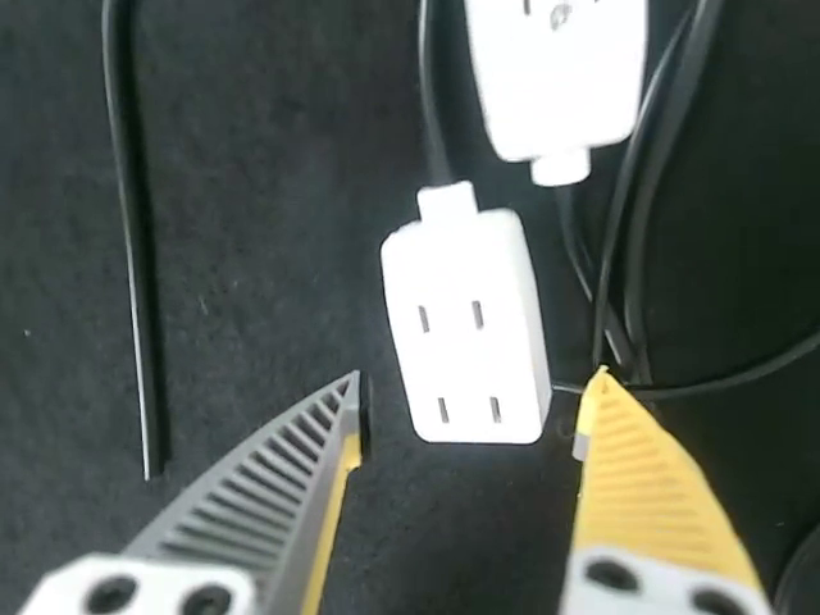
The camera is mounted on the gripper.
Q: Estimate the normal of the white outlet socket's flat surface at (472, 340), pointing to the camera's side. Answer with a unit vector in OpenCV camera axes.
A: [-0.21, 0.35, -0.91]
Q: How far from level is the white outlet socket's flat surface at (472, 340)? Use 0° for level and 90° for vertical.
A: 13°.
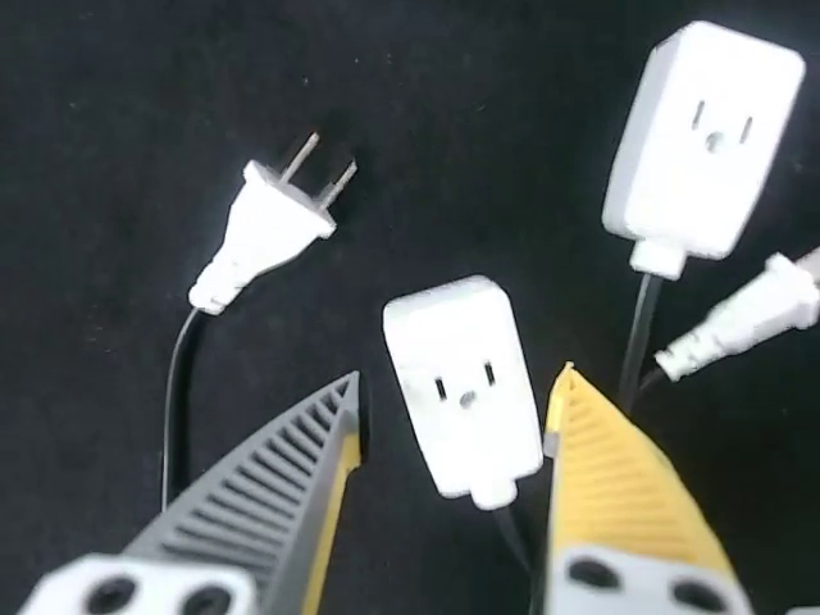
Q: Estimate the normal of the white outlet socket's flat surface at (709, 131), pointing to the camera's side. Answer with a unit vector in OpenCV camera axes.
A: [0.00, 0.12, -0.99]
